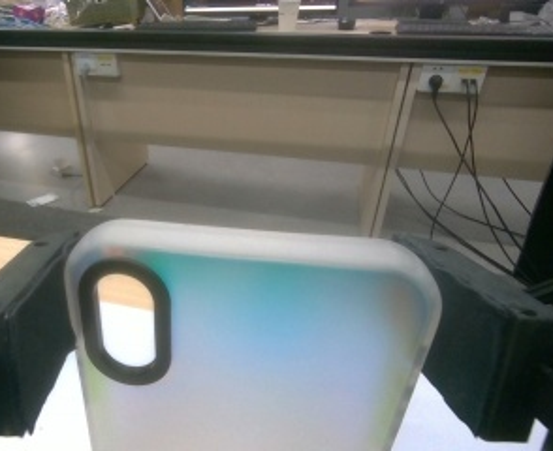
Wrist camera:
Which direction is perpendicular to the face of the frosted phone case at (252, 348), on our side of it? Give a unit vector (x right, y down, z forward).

(0.08, 0.39, -0.92)

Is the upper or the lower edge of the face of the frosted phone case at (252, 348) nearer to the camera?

The upper edge

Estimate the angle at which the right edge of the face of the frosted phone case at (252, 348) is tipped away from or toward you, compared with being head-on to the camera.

1 degree away from me

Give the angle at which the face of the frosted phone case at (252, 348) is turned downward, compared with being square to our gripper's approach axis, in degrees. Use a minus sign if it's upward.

6

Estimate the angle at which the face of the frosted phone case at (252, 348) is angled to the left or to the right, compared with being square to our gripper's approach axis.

6 degrees to the left

